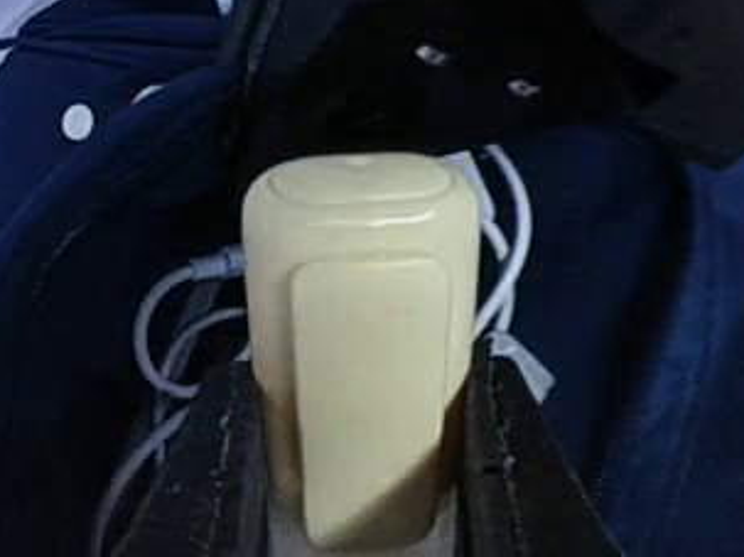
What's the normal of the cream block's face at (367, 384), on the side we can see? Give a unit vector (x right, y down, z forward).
[0.12, 0.46, -0.88]
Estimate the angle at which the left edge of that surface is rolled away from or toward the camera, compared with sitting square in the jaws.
toward the camera by 5 degrees
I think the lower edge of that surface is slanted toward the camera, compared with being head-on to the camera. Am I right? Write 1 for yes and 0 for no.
0
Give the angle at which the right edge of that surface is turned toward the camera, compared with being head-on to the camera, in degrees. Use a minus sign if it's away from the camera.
-8
